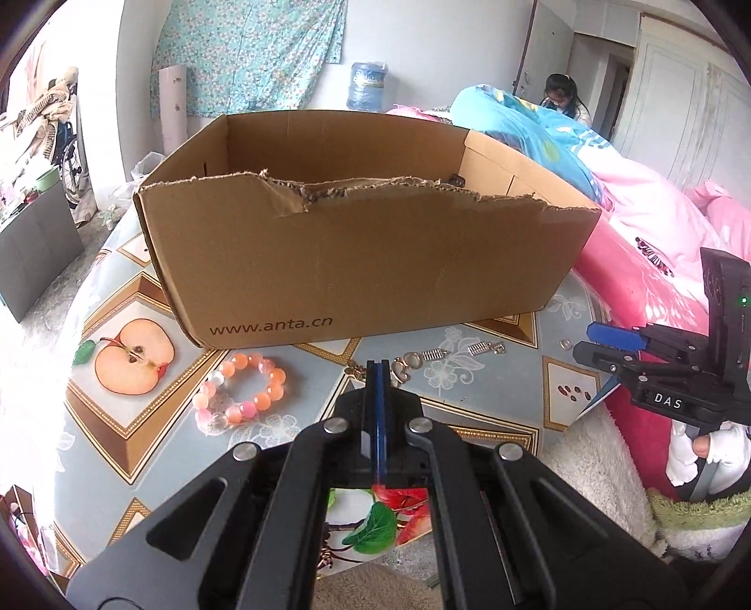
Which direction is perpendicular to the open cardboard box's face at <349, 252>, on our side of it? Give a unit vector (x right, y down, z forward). [0.25, 0.73, -0.63]
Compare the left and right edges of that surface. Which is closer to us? left
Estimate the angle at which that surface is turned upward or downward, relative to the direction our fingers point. down by 33 degrees
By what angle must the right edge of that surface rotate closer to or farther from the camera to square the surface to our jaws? turn it closer to the camera by 15 degrees
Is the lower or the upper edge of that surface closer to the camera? upper
